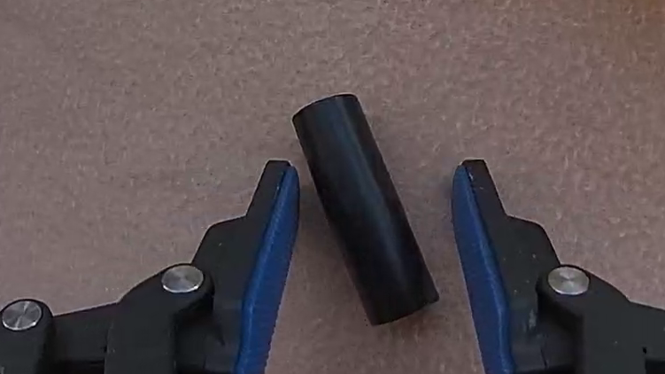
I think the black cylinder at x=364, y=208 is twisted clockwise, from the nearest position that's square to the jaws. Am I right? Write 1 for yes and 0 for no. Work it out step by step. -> Ends: upper x=321, y=99; lower x=408, y=315
Axis, lower to upper (right, down, forward): (-0.35, -0.93, 0.11)
Fingers: (0.07, -0.51, 0.86)
Result: 0
